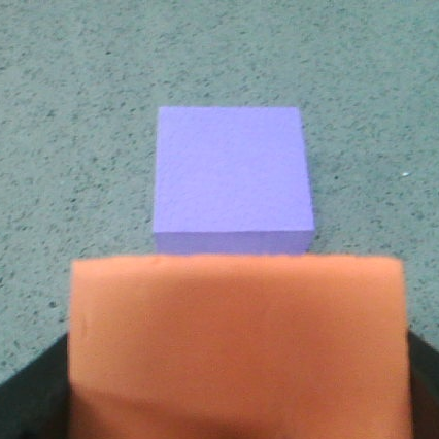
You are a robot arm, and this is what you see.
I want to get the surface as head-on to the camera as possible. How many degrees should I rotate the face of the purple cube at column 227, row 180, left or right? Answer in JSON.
{"turn": "left", "degrees": 1}

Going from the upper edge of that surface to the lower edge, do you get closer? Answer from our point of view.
Yes

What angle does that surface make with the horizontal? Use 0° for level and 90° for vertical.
1°

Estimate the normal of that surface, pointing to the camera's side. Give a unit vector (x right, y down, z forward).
[0.00, -0.52, -0.86]

